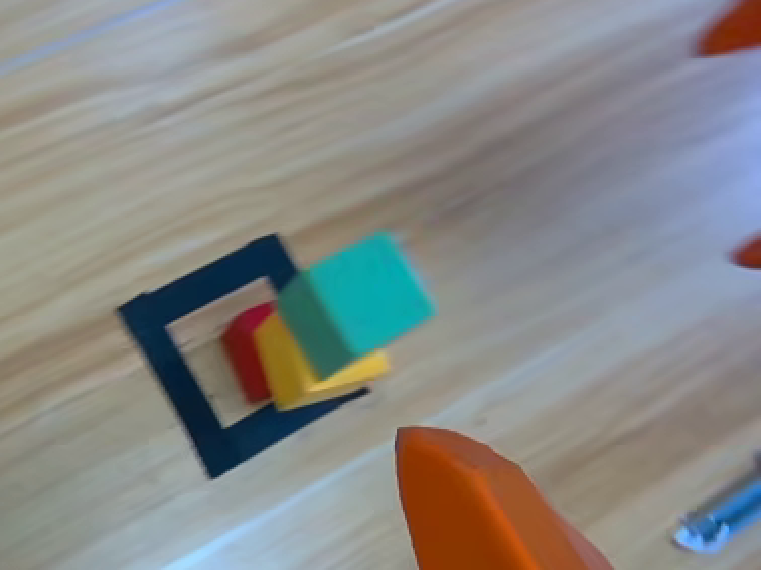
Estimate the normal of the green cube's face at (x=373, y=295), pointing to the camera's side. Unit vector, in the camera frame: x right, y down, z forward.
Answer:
[0.39, -0.34, -0.85]
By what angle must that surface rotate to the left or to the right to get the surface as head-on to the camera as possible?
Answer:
turn it left by 24°
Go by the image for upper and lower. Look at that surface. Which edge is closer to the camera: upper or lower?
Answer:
lower
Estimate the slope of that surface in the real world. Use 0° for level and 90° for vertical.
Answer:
1°
